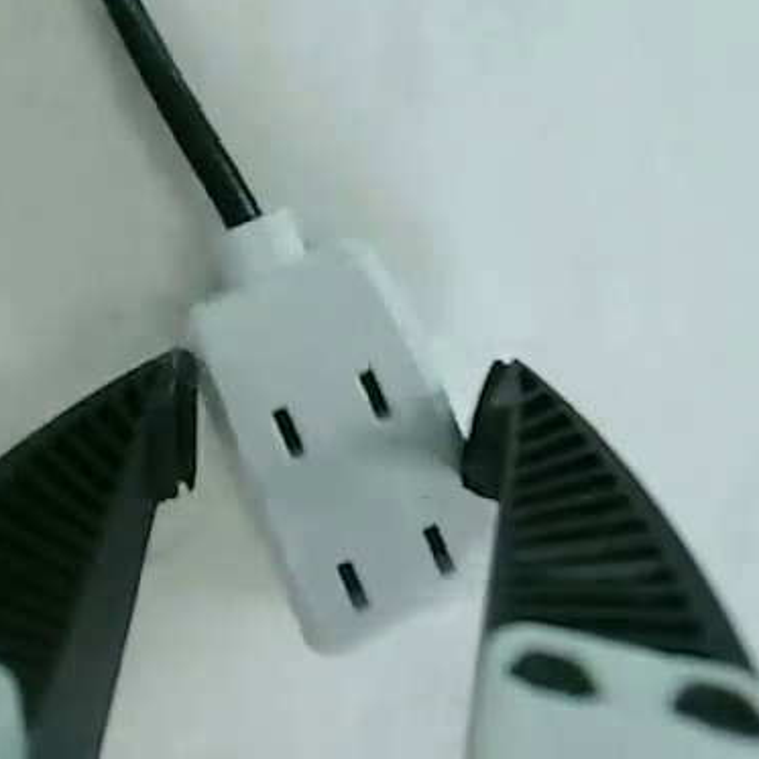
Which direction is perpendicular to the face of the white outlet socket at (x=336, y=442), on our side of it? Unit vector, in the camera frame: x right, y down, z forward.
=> (0.21, 0.08, -0.98)
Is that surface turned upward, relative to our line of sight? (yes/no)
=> no
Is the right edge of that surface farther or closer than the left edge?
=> farther
